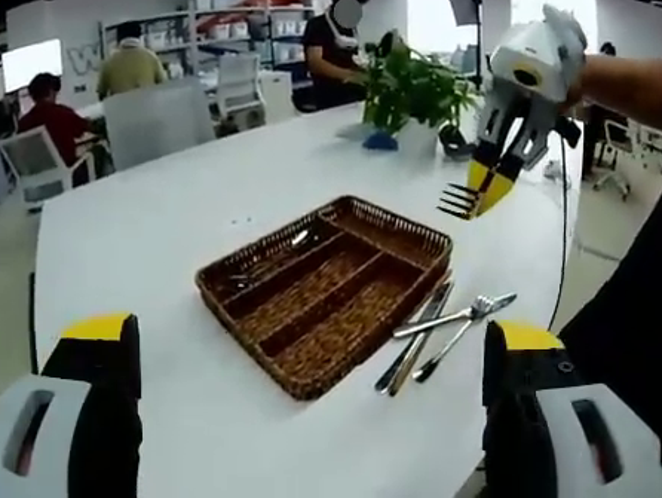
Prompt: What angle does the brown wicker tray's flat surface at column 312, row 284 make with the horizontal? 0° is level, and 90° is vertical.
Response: 2°

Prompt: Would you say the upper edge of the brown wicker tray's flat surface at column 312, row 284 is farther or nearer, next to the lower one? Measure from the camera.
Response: farther

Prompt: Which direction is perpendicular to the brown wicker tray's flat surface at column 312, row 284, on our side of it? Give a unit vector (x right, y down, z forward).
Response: [0.00, -0.77, -0.64]

